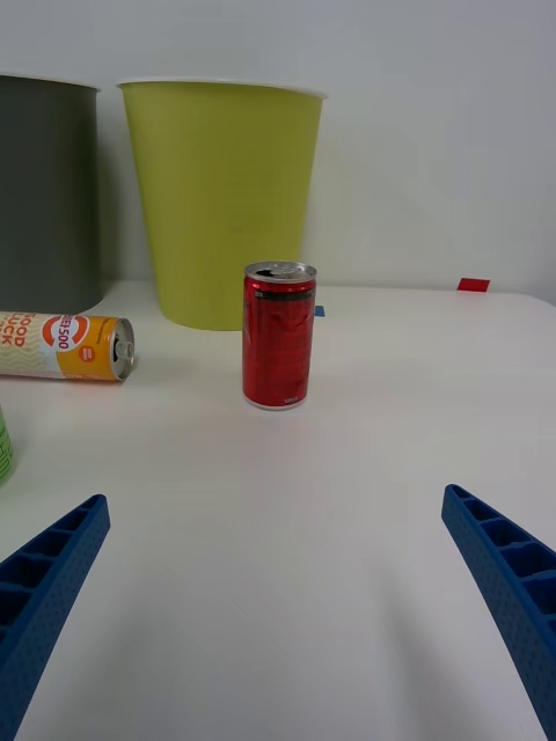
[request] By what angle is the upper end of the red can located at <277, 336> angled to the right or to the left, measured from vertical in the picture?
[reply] to the right by 3°
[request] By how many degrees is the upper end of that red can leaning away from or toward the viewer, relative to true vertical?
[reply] toward the viewer by 1°
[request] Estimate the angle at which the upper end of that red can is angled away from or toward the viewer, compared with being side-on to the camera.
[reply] toward the viewer by 25°
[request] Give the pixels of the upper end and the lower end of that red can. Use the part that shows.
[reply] <281, 261> and <274, 409>
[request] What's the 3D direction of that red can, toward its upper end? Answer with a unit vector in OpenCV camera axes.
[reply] (0.05, -0.87, -0.48)
